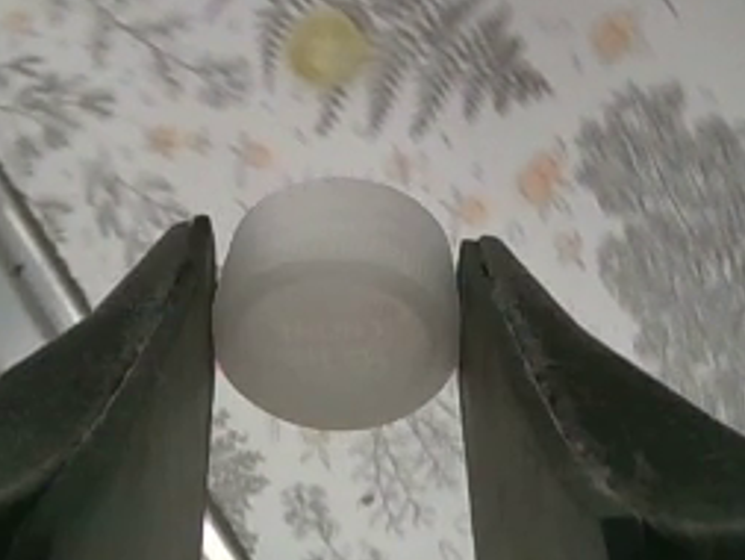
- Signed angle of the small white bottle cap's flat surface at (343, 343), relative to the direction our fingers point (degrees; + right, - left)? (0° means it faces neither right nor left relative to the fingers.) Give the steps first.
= Normal (right, down, forward): (0.01, 0.58, -0.82)
Fingers: (0.00, -0.85, 0.53)
Result: 0
